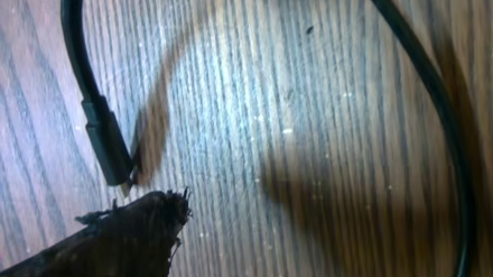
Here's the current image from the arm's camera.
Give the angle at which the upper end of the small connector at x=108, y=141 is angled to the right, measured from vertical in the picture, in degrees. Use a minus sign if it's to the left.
-20

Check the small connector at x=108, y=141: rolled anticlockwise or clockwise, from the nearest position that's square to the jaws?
Anticlockwise.

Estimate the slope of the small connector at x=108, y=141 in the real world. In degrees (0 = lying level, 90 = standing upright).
9 degrees.

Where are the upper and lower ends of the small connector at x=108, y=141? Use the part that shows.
x=92, y=98 and x=123, y=185

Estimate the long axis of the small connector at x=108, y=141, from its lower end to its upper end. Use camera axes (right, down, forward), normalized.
[-0.30, -0.93, -0.19]

